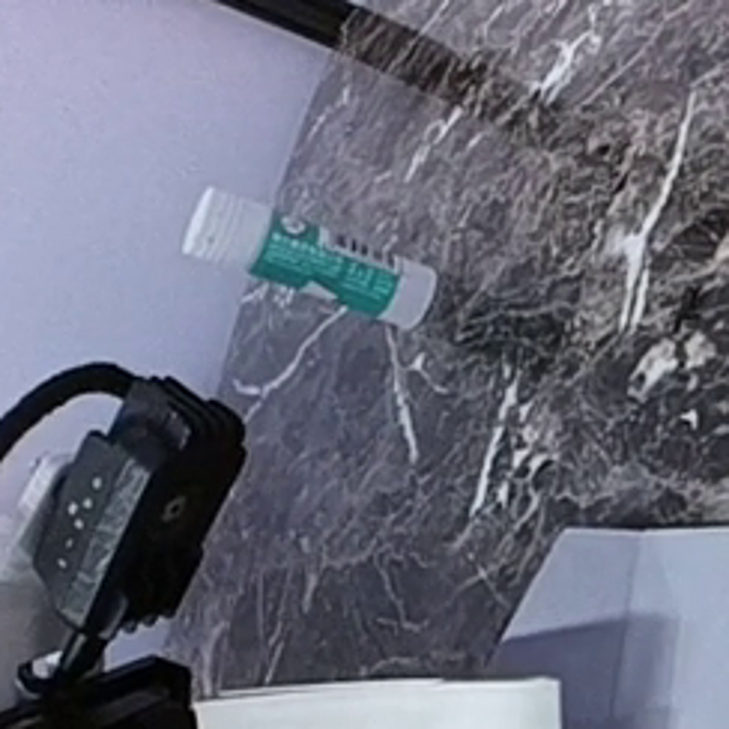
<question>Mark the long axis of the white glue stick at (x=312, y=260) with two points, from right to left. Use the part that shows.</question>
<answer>(x=431, y=301) and (x=191, y=221)</answer>
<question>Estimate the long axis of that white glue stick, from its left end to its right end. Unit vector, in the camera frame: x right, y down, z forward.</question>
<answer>[0.91, 0.29, 0.30]</answer>
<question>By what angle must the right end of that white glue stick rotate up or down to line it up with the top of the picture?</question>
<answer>Turn it up by 18°</answer>
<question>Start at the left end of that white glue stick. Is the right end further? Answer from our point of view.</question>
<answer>Yep</answer>
